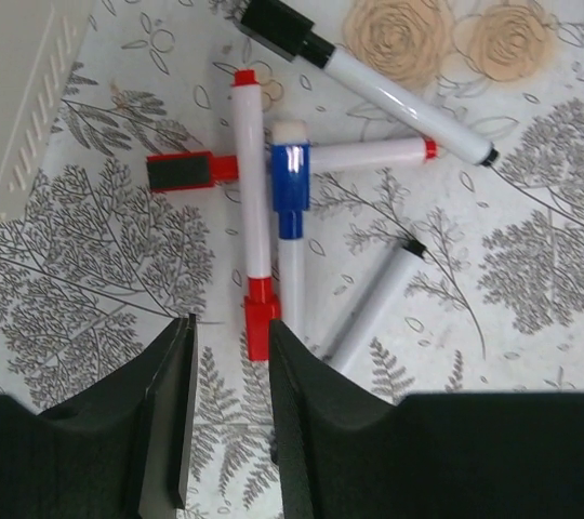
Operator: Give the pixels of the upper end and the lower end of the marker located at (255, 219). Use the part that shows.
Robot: (244, 70) and (265, 360)
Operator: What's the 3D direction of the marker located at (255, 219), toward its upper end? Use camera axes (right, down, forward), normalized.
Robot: x=-0.05, y=-0.97, z=-0.25
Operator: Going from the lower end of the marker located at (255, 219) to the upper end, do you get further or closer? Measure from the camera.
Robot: Closer
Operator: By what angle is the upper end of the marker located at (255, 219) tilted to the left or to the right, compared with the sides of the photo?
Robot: 4 deg left
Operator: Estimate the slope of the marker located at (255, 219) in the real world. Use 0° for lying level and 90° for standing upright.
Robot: 4 deg
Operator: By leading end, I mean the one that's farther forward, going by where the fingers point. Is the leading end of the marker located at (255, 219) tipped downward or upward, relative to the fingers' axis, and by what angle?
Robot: 55 deg up
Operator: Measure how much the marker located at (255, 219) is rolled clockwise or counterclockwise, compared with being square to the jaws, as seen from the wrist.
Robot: 6 deg CCW
